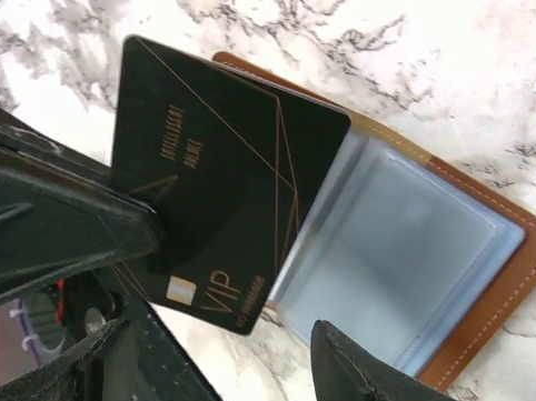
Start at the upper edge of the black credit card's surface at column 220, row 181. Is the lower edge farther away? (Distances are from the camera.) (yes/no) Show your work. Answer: Normal (right, down, forward): (-0.16, 0.55, -0.82)
Result: Yes
